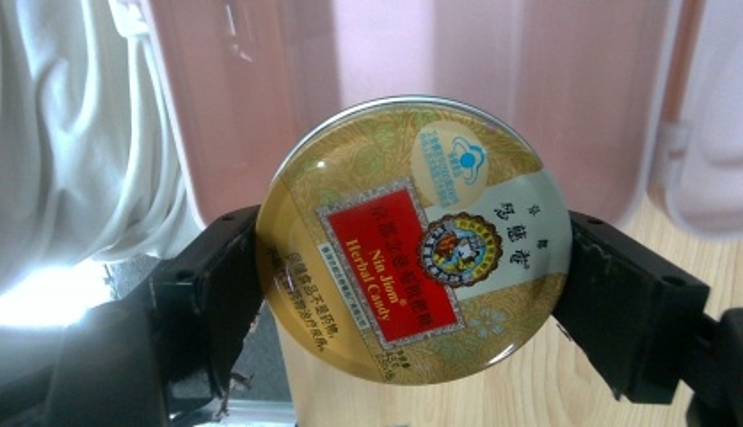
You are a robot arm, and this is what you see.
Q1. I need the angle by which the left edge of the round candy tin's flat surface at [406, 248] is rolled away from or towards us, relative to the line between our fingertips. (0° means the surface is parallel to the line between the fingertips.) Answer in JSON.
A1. {"direction": "away", "degrees": 3}

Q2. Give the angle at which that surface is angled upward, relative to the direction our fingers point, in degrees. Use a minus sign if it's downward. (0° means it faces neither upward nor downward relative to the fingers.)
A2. -1

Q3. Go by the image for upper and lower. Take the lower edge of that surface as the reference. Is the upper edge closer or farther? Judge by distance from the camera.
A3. closer

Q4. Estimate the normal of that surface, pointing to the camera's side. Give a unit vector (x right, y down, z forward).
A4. (-0.03, 0.33, -0.94)

